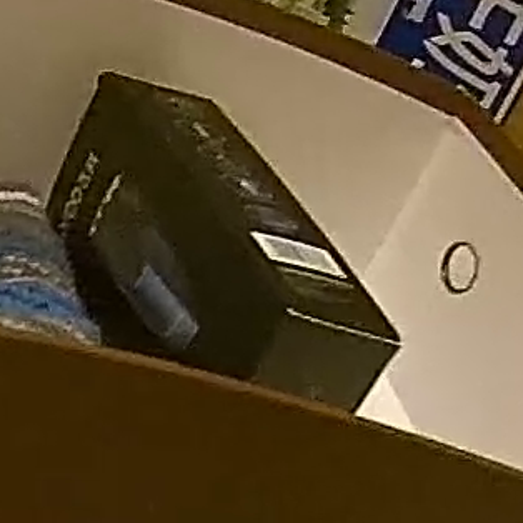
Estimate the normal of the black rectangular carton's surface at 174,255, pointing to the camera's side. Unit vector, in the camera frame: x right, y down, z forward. (-0.75, -0.19, -0.64)
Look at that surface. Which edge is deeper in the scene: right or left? left
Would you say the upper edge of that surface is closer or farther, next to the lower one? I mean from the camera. farther
